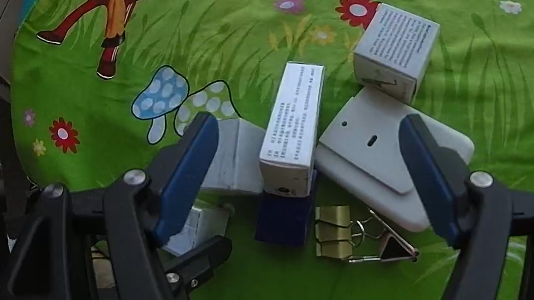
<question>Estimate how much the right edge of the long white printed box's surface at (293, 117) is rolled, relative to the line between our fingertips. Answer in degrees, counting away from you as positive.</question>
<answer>-1</answer>
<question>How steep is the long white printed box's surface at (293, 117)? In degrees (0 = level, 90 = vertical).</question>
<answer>25 degrees</answer>
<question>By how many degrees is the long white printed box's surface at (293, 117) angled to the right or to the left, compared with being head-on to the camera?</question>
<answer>3 degrees to the left</answer>
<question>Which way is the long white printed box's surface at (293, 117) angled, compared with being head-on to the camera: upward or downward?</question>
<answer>upward</answer>
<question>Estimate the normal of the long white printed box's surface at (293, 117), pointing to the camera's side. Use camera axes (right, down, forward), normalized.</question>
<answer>[-0.10, -0.56, -0.82]</answer>
